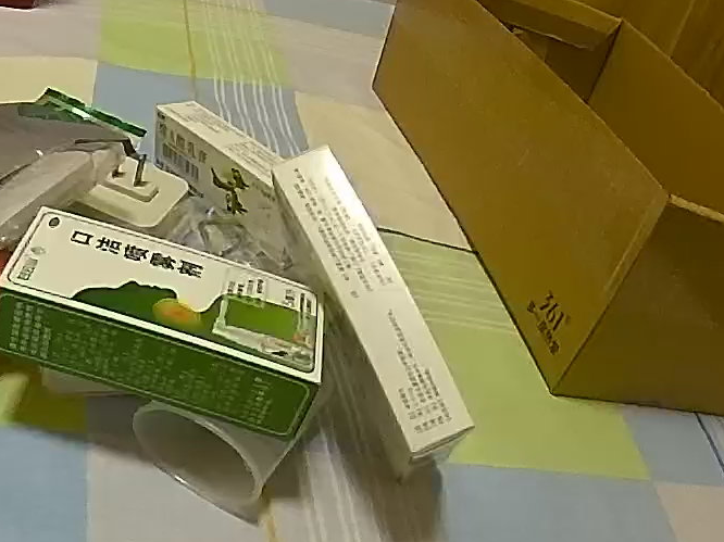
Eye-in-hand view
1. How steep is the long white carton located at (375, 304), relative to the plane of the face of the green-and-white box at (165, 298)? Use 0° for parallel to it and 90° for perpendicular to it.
19°
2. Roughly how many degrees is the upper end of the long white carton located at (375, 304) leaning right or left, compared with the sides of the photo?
27° left
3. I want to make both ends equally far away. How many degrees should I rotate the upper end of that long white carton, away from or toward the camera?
turn it 18° toward the camera
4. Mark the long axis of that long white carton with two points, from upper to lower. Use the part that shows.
(294, 155) and (446, 458)
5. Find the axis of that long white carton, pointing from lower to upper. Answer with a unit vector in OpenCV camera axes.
(-0.43, -0.84, 0.33)
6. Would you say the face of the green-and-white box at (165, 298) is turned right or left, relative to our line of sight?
right
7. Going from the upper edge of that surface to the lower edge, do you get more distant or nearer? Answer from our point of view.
nearer
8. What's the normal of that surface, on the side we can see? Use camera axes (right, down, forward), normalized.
(0.38, -0.78, -0.50)
